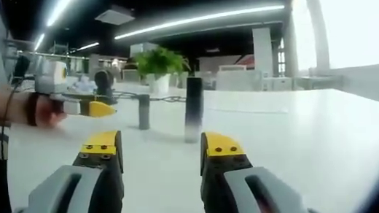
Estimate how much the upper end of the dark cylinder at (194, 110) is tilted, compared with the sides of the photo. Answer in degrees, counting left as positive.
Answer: -3
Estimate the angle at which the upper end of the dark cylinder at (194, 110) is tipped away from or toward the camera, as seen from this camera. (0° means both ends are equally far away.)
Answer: Toward by 12°.
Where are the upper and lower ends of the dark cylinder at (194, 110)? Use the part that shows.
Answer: (195, 77) and (192, 142)
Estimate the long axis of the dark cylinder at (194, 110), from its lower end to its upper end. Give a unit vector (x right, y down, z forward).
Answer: [0.03, -0.98, -0.18]
